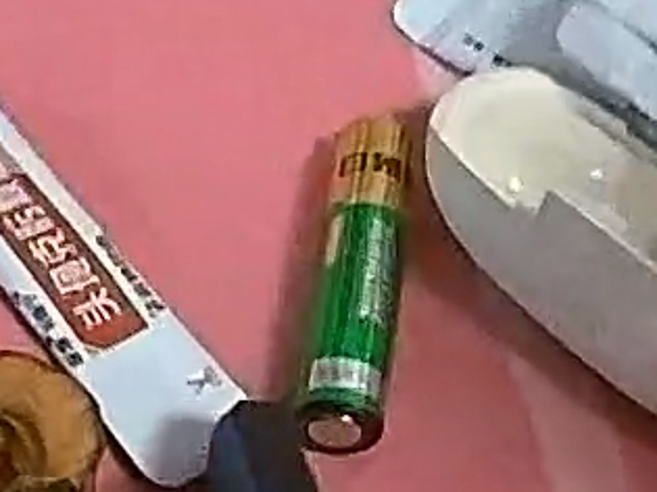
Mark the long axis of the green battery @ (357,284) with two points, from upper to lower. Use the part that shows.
(374,113) and (335,454)
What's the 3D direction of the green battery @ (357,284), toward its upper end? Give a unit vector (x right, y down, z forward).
[0.10, -0.78, 0.61]
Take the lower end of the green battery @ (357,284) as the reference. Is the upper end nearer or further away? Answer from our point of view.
further away
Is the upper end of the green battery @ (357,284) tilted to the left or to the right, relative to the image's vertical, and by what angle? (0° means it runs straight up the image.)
7° to the right
